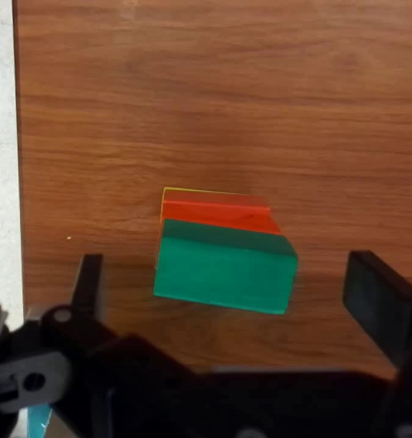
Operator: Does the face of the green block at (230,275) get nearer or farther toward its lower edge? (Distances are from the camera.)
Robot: Farther.
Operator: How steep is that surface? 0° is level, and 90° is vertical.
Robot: 8 degrees.
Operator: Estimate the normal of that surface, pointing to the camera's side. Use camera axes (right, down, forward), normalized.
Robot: (-0.10, 0.24, -0.97)
